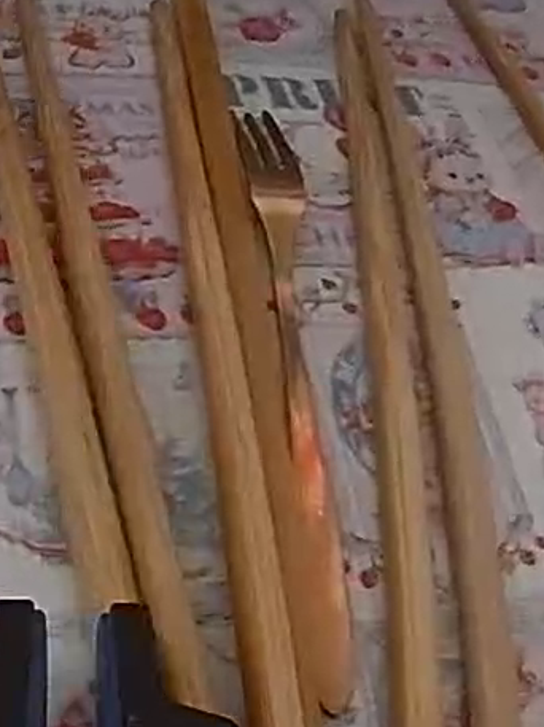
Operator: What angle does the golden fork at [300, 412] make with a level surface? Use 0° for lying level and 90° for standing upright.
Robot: 3°
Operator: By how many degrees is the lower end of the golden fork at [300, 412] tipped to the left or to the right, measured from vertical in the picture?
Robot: 6° right
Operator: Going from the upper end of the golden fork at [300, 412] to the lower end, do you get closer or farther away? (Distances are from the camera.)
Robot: Closer
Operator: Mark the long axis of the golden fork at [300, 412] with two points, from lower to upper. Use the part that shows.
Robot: [322, 716] and [263, 110]
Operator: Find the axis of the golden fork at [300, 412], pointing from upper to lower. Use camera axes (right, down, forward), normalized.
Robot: (0.08, 0.85, -0.51)
